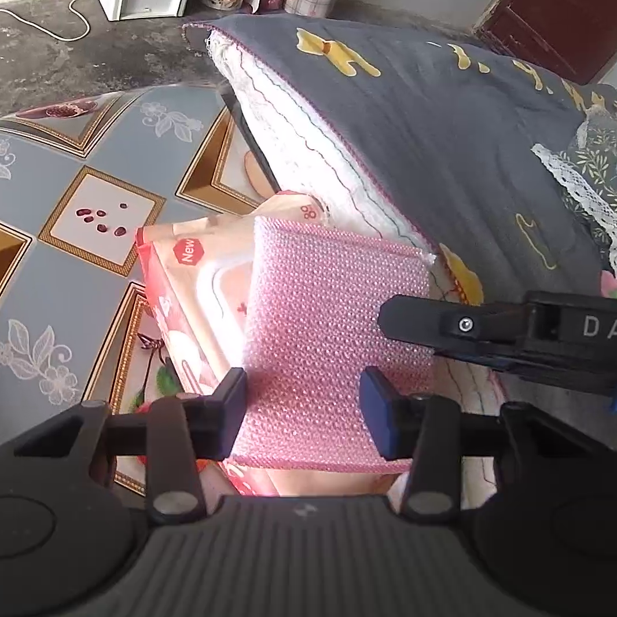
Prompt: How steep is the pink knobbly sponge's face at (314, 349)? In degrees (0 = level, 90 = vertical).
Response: 24 degrees

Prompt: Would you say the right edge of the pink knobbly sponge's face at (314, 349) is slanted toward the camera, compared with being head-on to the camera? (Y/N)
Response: N

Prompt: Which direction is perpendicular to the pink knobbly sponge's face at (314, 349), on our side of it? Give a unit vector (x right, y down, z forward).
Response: (0.21, -0.06, -0.98)

